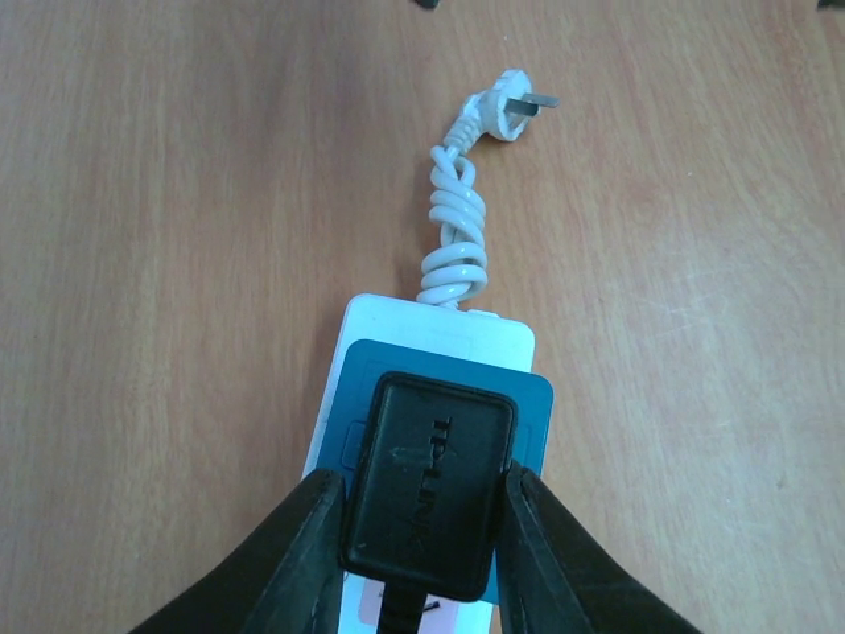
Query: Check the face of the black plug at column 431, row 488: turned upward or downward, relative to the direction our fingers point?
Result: upward
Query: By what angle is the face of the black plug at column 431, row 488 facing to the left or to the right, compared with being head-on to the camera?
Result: 2 degrees to the left
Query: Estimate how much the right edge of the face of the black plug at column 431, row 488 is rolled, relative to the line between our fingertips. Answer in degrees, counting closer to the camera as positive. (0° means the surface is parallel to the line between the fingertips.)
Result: 2
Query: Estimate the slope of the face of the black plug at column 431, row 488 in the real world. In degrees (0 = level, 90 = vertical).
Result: 2 degrees
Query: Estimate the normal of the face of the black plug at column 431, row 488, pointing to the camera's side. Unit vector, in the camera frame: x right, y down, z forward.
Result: (-0.04, -0.33, -0.94)
